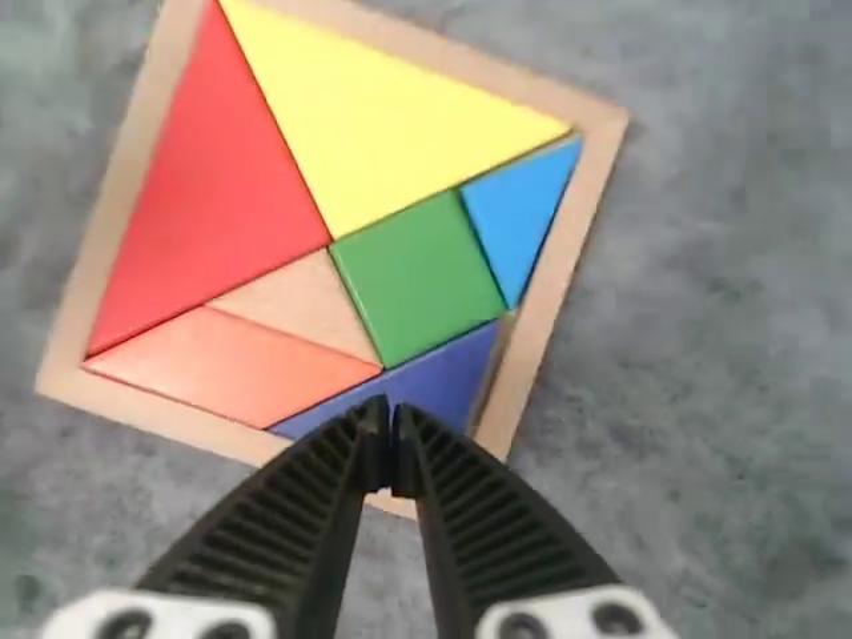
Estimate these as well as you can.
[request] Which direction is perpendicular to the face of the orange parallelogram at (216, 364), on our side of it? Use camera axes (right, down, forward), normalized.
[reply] x=0.02, y=-0.01, z=-1.00
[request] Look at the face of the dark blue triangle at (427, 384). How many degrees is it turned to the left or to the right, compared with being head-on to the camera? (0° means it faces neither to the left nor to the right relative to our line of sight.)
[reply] 2 deg to the right.
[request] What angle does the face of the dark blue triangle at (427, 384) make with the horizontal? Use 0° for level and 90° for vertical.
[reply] 3 deg.
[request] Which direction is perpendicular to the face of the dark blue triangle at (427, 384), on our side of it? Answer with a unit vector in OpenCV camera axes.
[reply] x=0.03, y=0.04, z=-1.00
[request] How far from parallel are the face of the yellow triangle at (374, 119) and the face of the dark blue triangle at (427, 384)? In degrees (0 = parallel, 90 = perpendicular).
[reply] 2 deg.
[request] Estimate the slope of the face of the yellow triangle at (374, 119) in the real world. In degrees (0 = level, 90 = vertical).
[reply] 2 deg.
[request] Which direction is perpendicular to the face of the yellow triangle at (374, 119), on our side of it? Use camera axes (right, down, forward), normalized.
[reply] x=0.02, y=0.01, z=-1.00
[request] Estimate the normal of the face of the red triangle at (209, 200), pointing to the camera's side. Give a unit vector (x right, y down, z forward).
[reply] x=-0.02, y=0.01, z=-1.00
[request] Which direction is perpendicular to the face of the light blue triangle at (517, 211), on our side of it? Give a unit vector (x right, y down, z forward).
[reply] x=0.05, y=0.02, z=-1.00
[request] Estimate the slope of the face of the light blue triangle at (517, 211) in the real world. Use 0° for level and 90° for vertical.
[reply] 1 deg.
